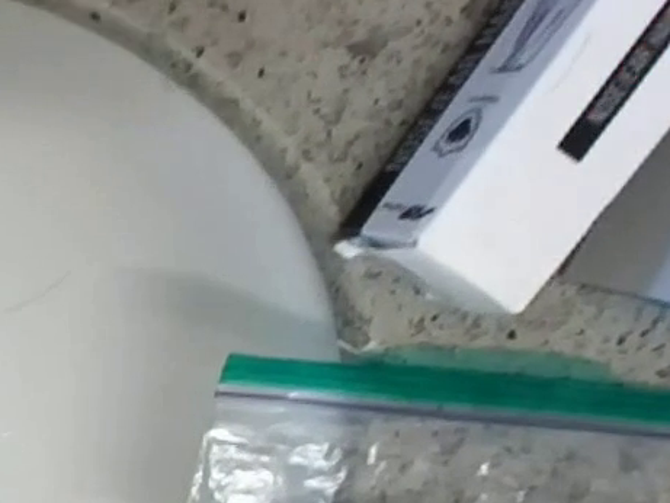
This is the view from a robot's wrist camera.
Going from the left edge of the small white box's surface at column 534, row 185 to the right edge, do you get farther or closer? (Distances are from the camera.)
Farther.
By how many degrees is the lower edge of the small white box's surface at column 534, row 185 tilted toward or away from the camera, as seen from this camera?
Away from the camera by 2°.
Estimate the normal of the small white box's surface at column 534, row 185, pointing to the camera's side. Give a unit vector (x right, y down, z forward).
x=0.54, y=0.05, z=-0.84
